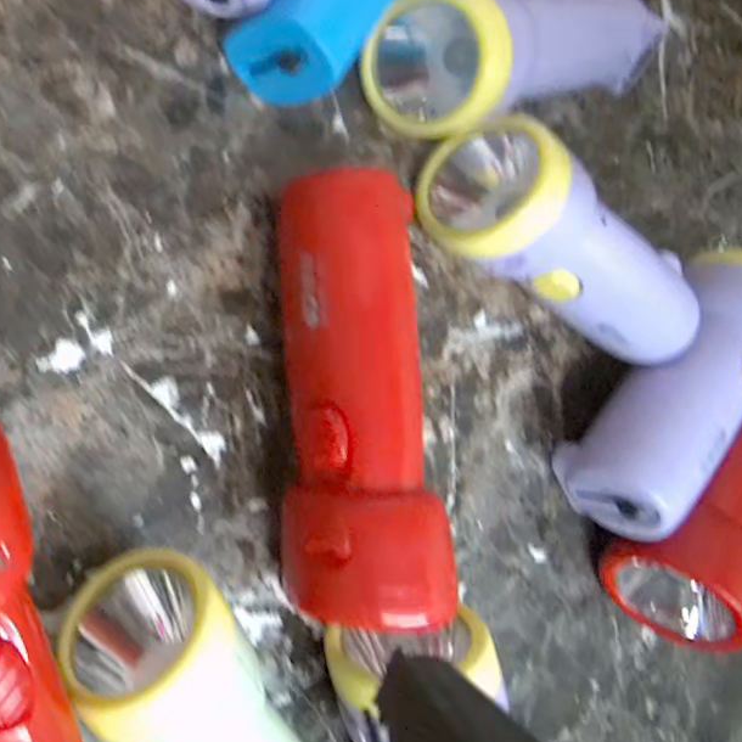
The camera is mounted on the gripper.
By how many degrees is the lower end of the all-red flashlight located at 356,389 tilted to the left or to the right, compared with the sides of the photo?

3 degrees right

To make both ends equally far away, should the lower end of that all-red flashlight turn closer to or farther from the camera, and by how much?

0 degrees

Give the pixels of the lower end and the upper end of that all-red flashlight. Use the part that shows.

367,629 and 346,167

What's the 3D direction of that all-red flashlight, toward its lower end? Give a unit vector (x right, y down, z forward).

[0.02, 1.00, -0.02]

